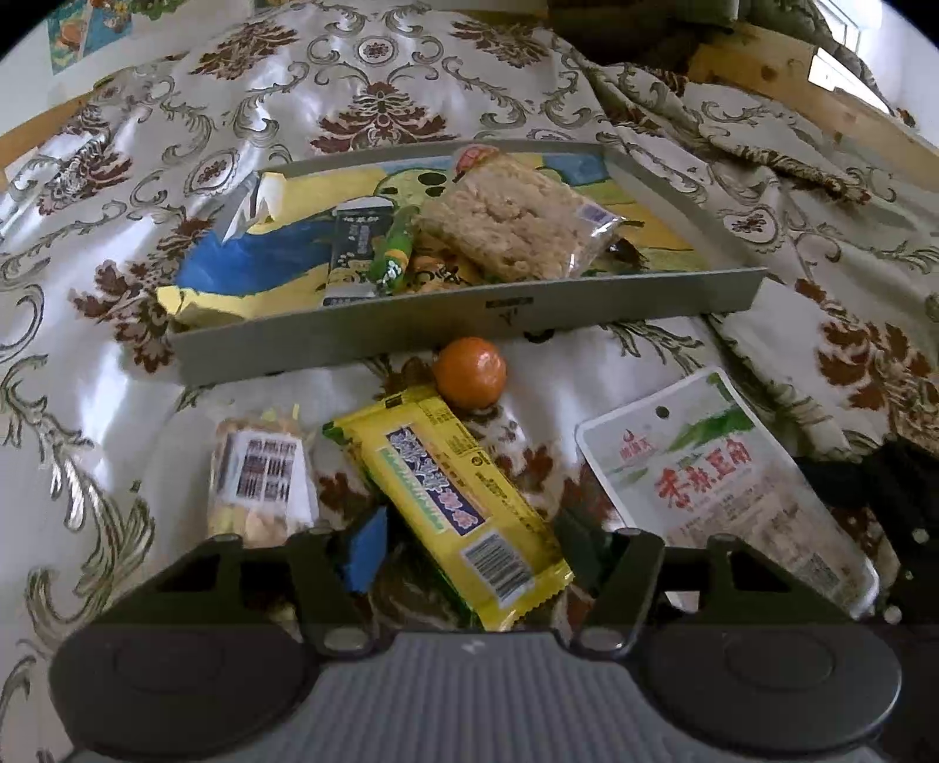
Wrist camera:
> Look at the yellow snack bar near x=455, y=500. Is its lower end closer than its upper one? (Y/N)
Y
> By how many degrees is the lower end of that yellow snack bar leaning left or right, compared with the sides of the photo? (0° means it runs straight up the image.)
39° right.
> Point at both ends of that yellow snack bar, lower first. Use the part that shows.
x=545, y=606 and x=370, y=390
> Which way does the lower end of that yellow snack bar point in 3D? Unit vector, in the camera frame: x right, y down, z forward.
x=0.59, y=0.60, z=-0.53
